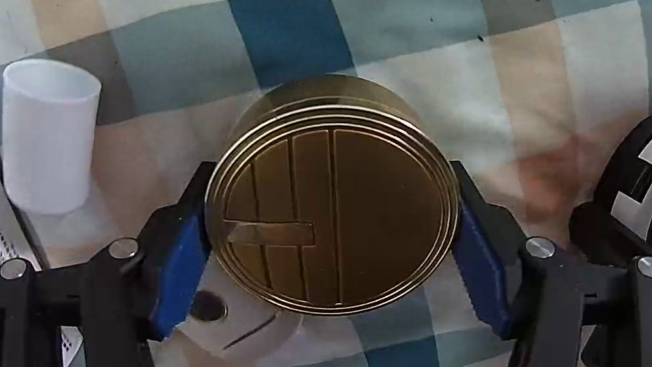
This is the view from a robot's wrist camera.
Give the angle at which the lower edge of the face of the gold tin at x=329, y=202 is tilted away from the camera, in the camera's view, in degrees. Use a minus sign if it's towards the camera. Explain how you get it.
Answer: Normal (right, down, forward): [0.00, 0.38, -0.93]
Result: 25
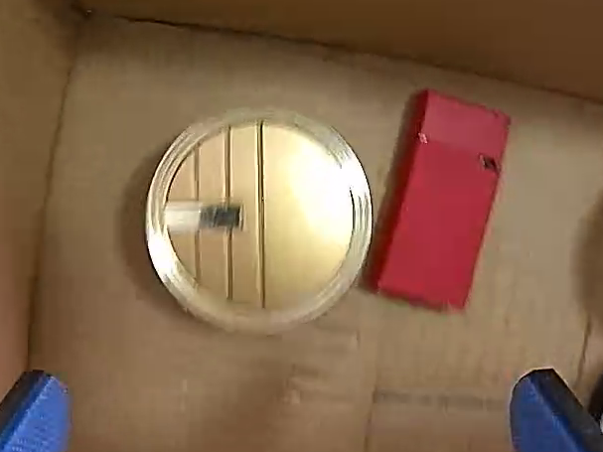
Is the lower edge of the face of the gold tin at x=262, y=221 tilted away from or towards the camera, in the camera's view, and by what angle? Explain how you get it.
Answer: Normal (right, down, forward): [0.10, 0.04, -0.99]
Result: 2 degrees away.
